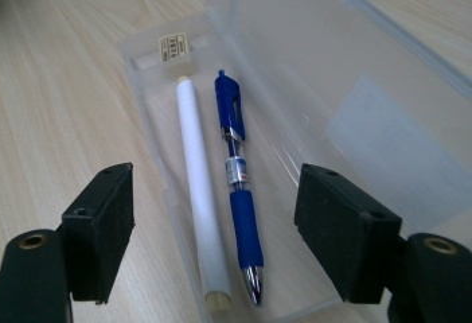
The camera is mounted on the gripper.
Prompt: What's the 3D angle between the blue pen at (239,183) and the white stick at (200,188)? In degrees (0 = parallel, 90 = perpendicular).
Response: 5 degrees

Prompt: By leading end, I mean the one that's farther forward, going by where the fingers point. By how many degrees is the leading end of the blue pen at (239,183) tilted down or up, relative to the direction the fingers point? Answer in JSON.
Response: {"direction": "up", "degrees": 41}

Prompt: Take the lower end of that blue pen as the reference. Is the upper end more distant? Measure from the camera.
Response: yep

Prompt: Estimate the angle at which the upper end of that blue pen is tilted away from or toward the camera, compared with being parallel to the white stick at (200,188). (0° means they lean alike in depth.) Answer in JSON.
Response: {"direction": "none", "degrees": 0}

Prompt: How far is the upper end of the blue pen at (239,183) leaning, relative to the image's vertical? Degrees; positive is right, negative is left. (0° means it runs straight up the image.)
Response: -8

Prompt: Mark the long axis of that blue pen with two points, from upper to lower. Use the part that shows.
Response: (224,70) and (256,306)

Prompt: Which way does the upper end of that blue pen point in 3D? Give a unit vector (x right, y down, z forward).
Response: [-0.11, -0.86, 0.50]

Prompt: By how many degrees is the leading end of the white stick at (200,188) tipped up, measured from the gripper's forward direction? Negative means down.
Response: 40

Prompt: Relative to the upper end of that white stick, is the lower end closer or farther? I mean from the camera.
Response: closer

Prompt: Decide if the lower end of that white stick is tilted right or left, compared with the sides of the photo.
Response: right

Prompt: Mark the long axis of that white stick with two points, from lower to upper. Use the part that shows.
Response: (219,309) and (183,77)

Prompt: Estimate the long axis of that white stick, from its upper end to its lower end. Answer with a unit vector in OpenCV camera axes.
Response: [0.20, 0.84, -0.50]

